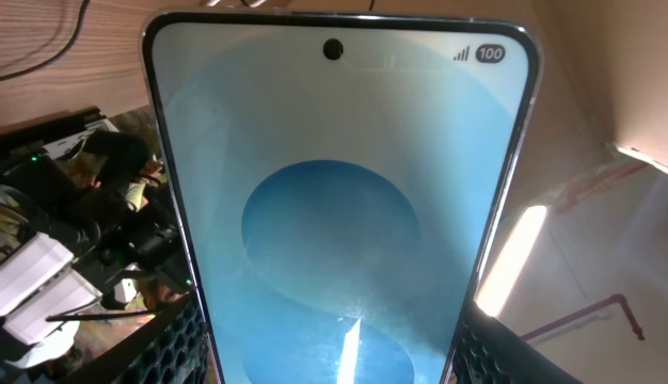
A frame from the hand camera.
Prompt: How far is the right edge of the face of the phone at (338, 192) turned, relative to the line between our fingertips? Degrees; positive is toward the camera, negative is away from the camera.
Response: 2

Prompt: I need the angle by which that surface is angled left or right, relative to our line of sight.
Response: 3 deg left

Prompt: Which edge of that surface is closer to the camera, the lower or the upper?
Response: Upper

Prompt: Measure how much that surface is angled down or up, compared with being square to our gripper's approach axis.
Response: 0 deg

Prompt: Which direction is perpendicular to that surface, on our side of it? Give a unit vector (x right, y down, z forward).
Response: [-0.06, 0.44, -0.89]

